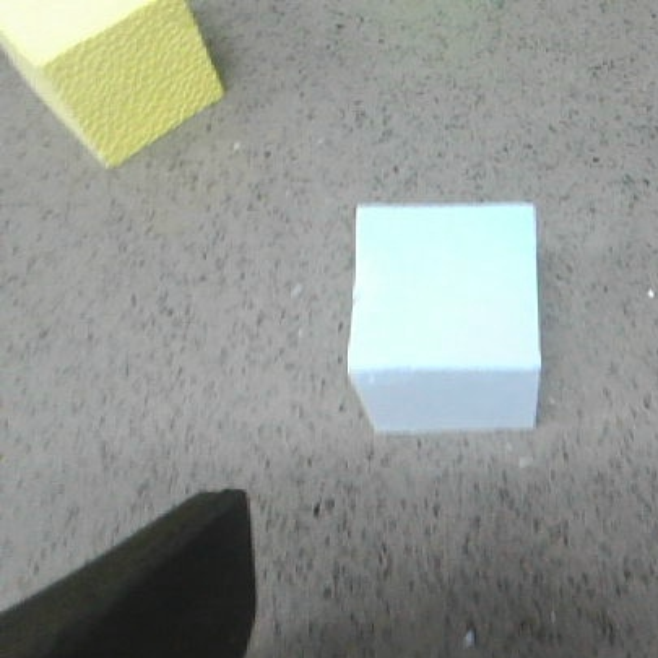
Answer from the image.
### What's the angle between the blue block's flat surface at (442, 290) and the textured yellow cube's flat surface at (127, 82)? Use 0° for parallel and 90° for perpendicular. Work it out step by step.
Normal (right, down, forward): (-0.17, -0.44, -0.88)
Other normal: (0.62, 0.66, -0.43)
Result: 89 deg.

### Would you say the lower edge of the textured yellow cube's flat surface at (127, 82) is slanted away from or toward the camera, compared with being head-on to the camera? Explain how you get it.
Normal (right, down, forward): (0.62, 0.66, -0.43)
Result: Away.

